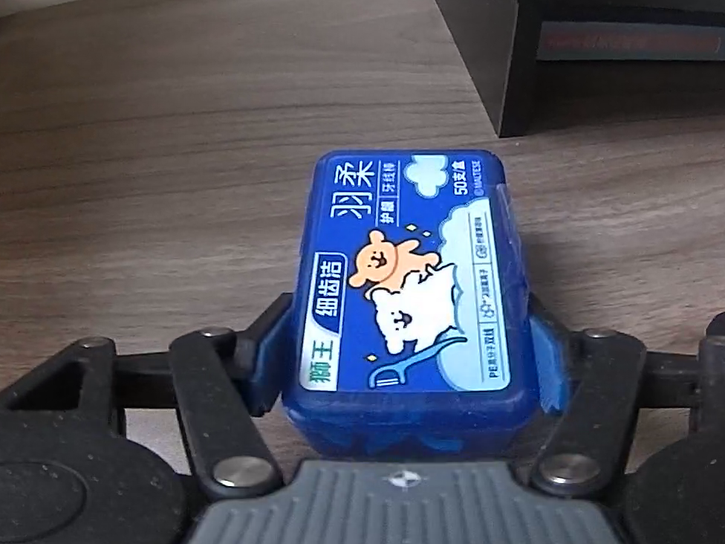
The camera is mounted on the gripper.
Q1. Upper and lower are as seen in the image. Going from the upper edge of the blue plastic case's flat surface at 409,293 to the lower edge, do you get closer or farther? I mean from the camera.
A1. Closer.

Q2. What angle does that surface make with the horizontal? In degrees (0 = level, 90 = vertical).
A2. 2 deg.

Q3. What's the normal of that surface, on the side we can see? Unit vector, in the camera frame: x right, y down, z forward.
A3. (-0.06, -0.56, -0.83)

